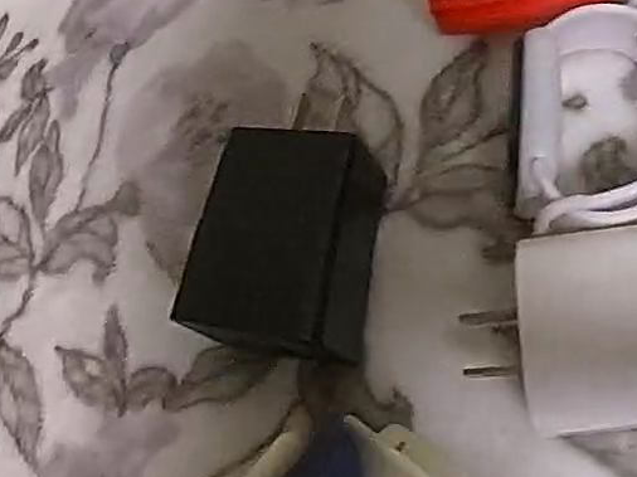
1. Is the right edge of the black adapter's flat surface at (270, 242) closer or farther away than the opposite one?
Closer.
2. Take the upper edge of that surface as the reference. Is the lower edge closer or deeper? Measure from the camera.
Closer.
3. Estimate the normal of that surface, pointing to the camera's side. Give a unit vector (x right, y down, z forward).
x=-0.39, y=-0.37, z=-0.85
